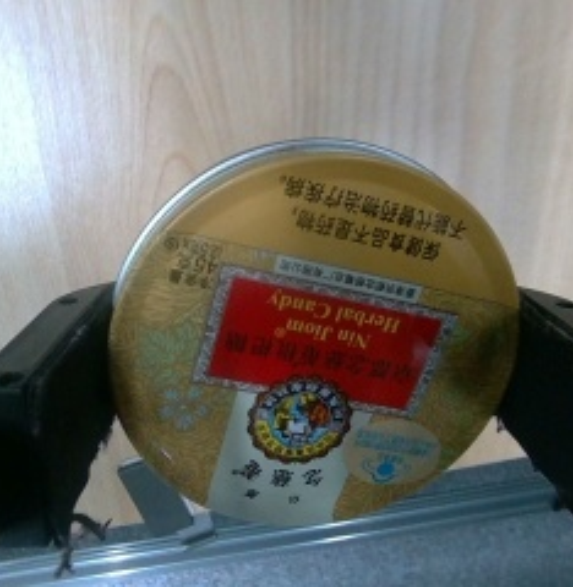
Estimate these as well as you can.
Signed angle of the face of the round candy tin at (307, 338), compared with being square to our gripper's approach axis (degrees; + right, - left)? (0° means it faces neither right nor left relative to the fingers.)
2
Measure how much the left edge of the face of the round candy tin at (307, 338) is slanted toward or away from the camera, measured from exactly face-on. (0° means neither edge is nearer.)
8 degrees toward the camera
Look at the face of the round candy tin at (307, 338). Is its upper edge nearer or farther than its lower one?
nearer
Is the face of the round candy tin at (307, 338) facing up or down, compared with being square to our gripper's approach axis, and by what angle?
1 degree down
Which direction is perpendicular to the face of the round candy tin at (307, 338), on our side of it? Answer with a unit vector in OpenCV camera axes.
(0.10, 0.33, -0.94)
